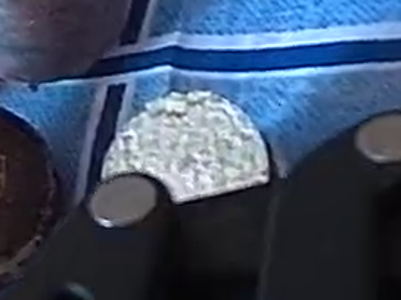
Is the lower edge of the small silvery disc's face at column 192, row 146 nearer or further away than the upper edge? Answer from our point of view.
nearer
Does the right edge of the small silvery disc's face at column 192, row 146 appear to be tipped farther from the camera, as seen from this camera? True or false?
false
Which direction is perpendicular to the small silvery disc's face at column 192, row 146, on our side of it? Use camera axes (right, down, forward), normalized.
x=-0.42, y=-0.40, z=-0.82
